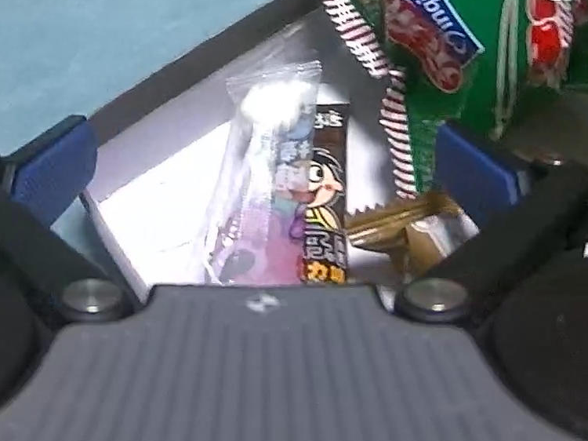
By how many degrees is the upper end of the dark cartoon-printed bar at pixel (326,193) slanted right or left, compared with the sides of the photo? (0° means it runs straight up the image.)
3° right
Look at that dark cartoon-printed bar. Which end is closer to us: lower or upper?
lower
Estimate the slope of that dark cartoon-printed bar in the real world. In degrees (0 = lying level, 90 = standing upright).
3°
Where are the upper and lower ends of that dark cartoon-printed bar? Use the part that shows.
(330,102) and (322,283)
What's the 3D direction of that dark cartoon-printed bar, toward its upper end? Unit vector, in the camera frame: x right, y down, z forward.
[0.07, -0.85, 0.53]
